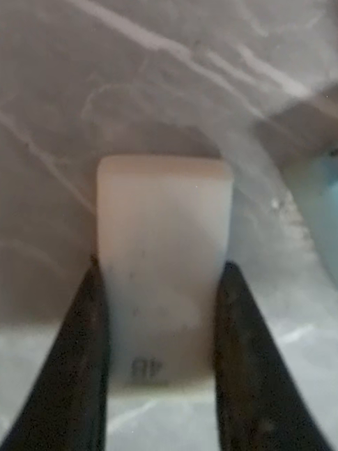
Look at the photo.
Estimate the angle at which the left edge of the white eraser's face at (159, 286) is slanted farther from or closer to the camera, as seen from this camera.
Farther by 4 degrees
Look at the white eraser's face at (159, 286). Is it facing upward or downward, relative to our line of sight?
Down
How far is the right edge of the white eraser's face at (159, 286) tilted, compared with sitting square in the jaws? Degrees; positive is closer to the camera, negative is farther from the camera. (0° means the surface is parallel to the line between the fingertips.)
3
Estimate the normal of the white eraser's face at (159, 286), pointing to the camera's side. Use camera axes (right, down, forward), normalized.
[-0.04, 0.50, -0.87]
